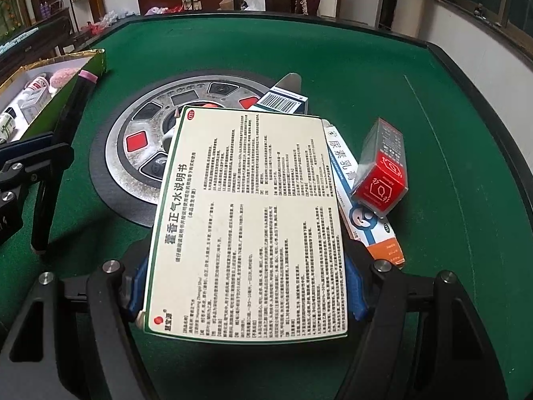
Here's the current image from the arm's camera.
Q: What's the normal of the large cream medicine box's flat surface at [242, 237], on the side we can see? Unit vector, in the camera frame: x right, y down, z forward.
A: (0.16, -0.41, -0.90)
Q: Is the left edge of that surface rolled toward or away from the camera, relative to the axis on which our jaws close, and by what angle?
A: Toward the camera by 5 degrees.
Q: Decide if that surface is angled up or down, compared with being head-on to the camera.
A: Up.
